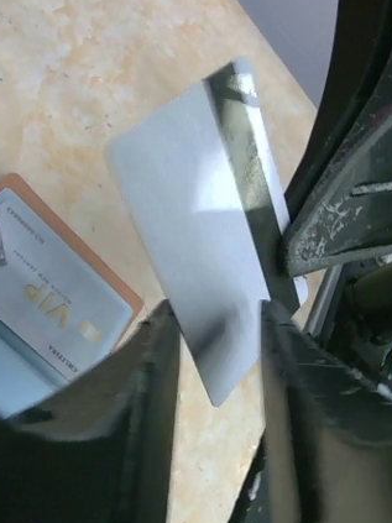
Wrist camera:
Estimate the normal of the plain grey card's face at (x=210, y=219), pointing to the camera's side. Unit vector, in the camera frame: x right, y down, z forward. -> x=0.72, y=0.16, z=-0.68
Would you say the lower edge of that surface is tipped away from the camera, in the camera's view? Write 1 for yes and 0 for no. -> 1
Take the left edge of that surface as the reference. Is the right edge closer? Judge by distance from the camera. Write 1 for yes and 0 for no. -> 0
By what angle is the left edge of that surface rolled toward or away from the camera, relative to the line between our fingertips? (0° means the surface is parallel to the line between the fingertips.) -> 48 degrees toward
